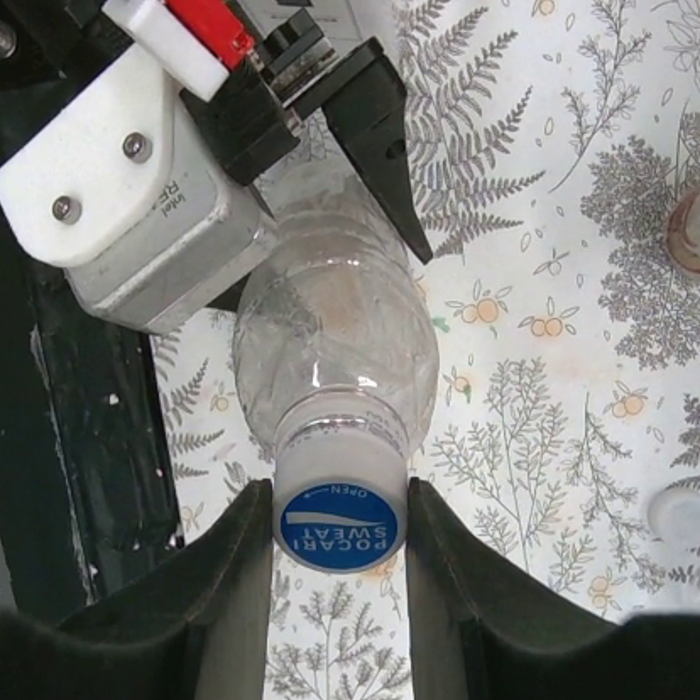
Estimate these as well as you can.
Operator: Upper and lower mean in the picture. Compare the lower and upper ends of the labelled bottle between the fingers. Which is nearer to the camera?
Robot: lower
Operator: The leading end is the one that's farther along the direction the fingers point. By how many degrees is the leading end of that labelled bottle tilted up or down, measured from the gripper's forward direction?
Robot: 7° down
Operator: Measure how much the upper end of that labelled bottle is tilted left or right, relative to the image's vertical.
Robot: 4° left
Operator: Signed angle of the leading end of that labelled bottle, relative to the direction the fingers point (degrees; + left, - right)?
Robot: 4
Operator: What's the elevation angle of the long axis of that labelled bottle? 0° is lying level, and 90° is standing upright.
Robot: 55°
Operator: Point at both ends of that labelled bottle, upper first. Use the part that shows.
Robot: (322, 159) and (349, 572)
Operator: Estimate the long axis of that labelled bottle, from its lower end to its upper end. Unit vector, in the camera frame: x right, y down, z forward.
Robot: x=-0.06, y=-0.61, z=0.79
